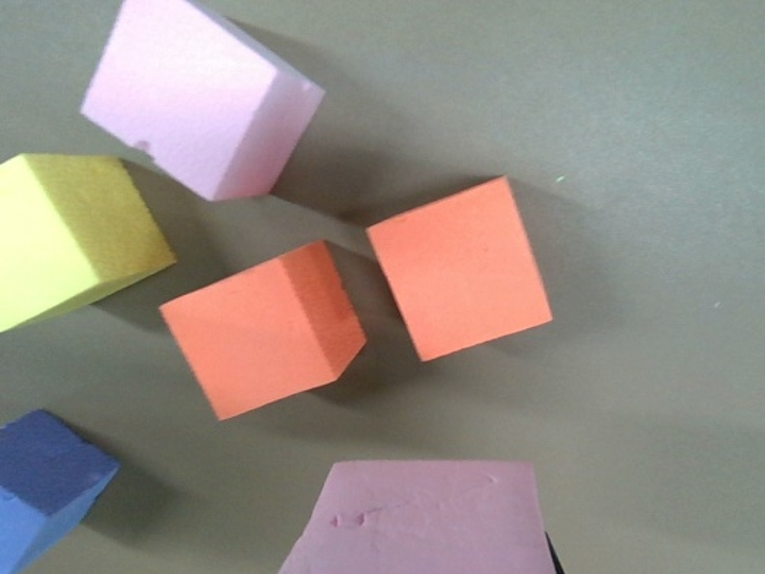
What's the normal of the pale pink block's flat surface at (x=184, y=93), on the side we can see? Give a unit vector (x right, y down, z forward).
x=-0.22, y=0.21, z=-0.95
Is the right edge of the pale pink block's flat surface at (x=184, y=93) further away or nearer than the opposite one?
Nearer.
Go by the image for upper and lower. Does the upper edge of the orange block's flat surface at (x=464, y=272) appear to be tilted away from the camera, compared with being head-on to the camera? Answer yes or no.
No.
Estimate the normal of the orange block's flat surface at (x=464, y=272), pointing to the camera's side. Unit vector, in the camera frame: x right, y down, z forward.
x=-0.22, y=0.22, z=-0.95
